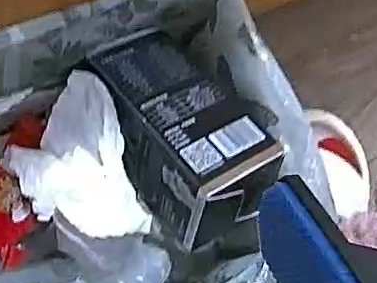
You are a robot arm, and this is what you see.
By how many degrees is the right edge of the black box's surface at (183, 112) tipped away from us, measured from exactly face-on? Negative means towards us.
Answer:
10
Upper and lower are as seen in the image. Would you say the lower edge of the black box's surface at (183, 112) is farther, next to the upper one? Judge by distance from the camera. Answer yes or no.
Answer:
no
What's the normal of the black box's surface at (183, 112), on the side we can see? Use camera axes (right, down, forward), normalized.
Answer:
x=0.14, y=-0.64, z=-0.75
